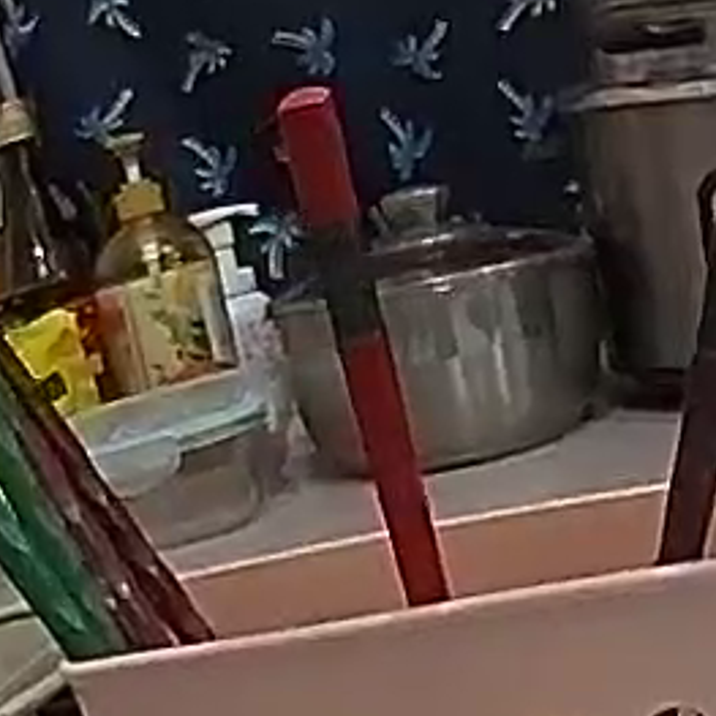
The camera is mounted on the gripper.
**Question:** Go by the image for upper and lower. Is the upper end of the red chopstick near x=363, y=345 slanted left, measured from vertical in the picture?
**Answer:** Yes

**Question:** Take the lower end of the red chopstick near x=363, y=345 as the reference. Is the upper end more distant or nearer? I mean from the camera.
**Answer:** Nearer

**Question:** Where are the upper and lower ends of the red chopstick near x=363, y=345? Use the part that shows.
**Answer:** x=300, y=87 and x=430, y=606

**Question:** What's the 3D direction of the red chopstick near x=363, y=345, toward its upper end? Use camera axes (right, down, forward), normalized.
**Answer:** (-0.24, -0.90, -0.37)

